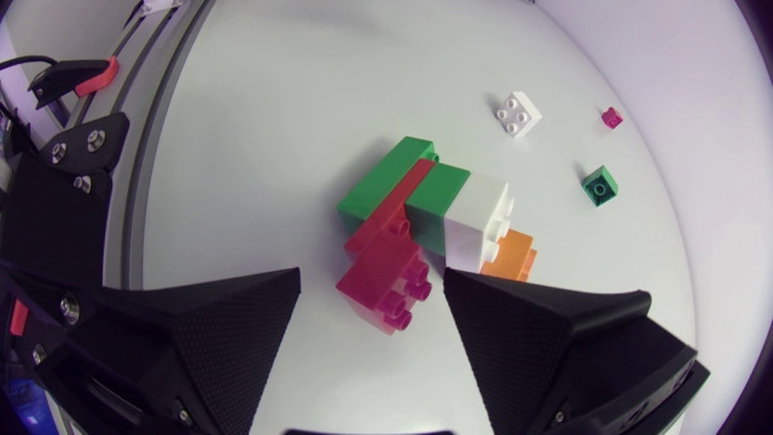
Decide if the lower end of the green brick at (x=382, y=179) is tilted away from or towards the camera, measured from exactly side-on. towards
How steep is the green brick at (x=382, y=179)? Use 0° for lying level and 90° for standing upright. 3 deg
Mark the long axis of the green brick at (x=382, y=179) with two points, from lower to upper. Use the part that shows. (x=341, y=224) and (x=423, y=135)
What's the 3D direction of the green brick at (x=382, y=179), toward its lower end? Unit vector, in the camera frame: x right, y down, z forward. [-0.58, 0.70, -0.41]
